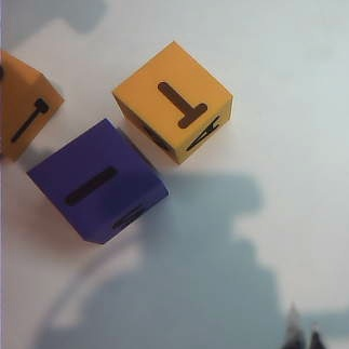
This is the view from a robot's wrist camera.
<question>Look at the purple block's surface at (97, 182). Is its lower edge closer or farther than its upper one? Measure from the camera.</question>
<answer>Closer</answer>
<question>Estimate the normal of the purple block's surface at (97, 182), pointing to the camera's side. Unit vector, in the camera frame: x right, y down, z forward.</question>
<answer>(-0.06, -0.18, -0.98)</answer>
